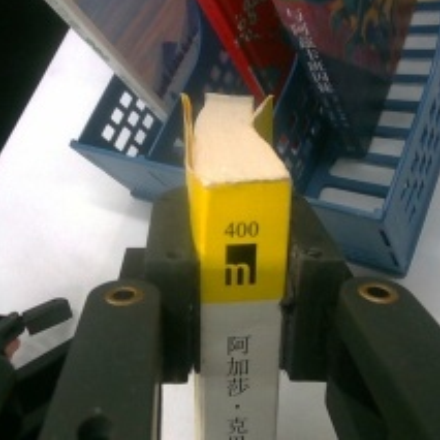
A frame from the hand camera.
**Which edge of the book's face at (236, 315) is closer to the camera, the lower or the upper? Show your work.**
Normal (right, down, forward): x=0.14, y=0.33, z=-0.93
Result: Upper.

